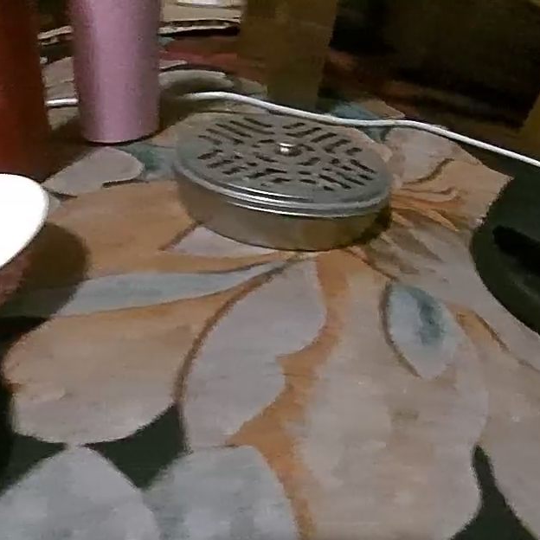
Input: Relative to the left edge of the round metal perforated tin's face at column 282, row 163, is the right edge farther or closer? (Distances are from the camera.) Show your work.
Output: Normal (right, down, forward): (0.13, -0.76, -0.63)
Result: farther
